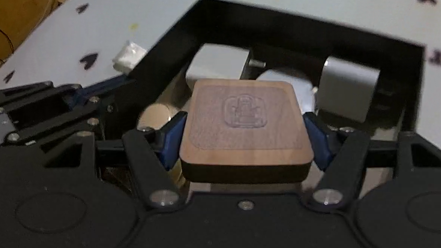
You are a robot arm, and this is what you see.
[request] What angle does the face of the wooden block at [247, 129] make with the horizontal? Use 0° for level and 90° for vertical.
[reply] 20°
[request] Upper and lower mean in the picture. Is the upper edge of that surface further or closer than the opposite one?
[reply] further
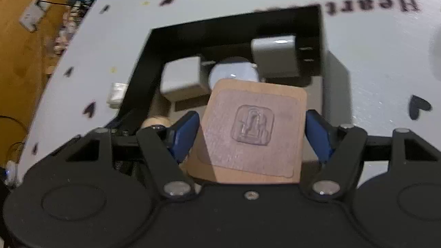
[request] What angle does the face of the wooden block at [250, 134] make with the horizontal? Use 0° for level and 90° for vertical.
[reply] 14°
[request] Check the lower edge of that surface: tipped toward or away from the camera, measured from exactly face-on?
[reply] toward the camera
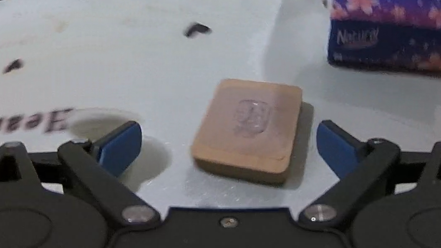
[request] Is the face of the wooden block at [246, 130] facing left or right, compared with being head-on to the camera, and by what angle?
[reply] left by 6°
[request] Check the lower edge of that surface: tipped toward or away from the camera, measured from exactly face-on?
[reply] toward the camera
